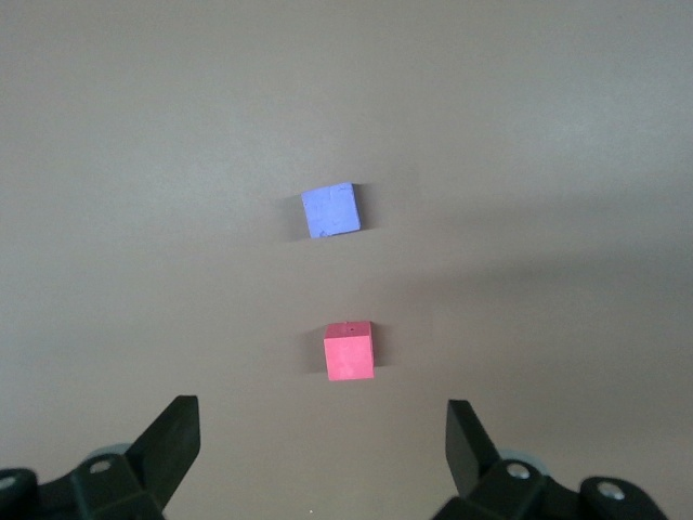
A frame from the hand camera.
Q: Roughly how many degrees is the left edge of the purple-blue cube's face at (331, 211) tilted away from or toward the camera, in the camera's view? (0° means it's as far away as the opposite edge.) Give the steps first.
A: Normal (right, down, forward): (-0.06, 0.19, -0.98)
Result: 5° away from the camera
